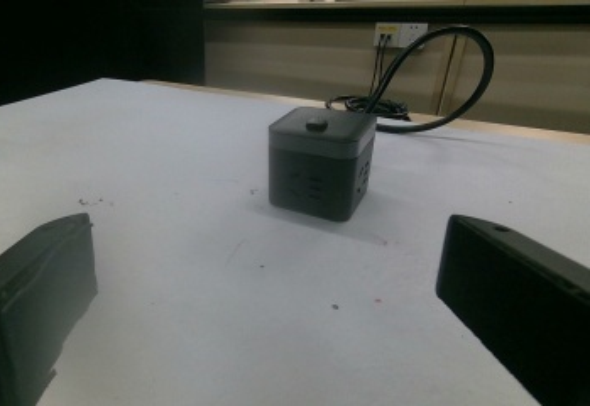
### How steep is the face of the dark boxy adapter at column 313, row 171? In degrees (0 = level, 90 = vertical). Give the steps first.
Normal (right, down, forward): x=-0.37, y=0.46, z=-0.81
Up: x=0.04, y=-0.87, z=-0.50
Result: 90 degrees

